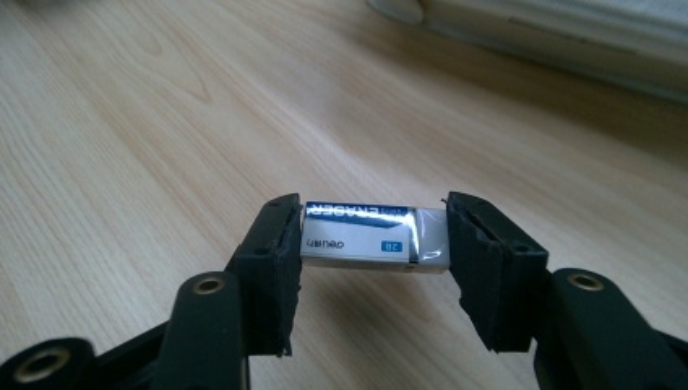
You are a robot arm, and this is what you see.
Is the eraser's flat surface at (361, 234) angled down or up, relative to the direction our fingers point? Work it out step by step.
Normal (right, down, forward): (-0.04, -0.47, -0.88)
Fingers: (-0.01, -0.29, 0.96)
Result: up
